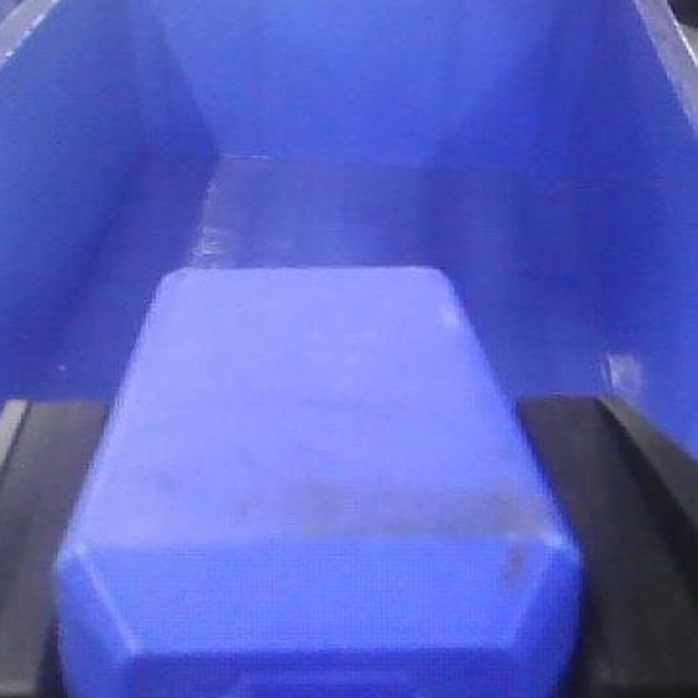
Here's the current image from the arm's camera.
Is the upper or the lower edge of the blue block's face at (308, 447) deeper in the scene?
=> the upper edge
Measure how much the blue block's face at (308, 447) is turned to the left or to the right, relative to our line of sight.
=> 1 degree to the right
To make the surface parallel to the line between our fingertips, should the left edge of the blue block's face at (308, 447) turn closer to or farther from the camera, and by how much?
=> turn it 1 degree closer to the camera
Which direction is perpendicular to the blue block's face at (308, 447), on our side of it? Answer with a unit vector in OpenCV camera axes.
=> (0.03, -0.85, -0.52)
